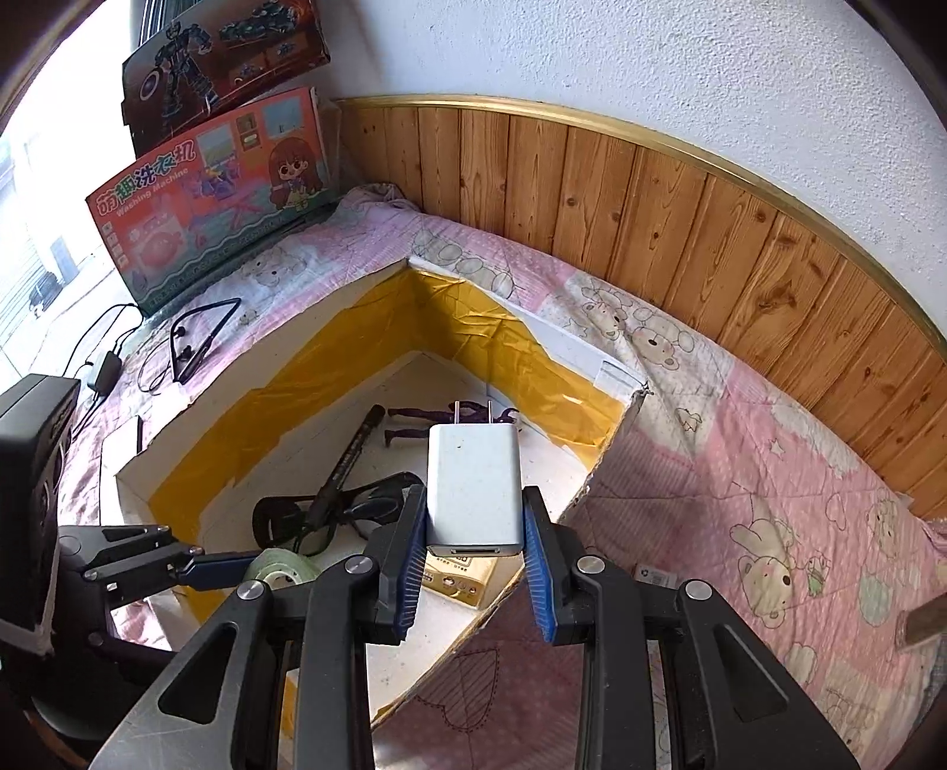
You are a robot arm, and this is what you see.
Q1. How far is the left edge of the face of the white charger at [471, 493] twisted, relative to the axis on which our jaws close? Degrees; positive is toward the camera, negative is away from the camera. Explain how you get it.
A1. Normal (right, down, forward): (-0.03, -0.52, -0.85)
Line between the fingertips: (1.00, 0.00, 0.00)
Result: -2

